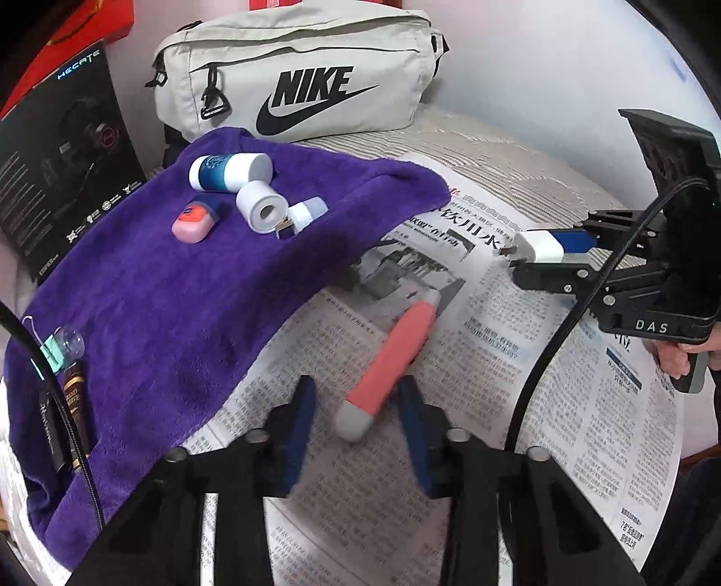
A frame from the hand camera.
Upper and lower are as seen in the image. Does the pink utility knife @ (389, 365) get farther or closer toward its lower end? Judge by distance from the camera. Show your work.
Ends: lower (340, 437); upper (436, 291)
Axis, upper to lower (right, down, forward): x=-0.55, y=0.66, z=-0.51
Result: Closer
